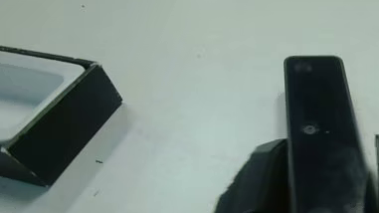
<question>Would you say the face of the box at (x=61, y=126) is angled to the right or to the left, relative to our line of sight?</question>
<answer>to the right</answer>
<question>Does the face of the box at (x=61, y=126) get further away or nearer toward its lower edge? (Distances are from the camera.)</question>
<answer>further away</answer>
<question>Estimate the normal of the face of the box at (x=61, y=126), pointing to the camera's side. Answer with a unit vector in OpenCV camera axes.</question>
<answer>(0.85, 0.13, -0.51)</answer>
